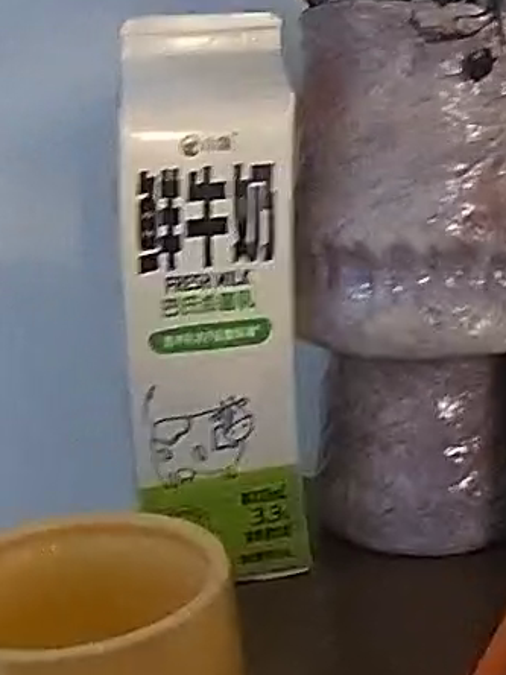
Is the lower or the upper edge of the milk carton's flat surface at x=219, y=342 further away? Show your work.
Normal (right, down, forward): (0.17, 0.19, -0.97)
Result: lower
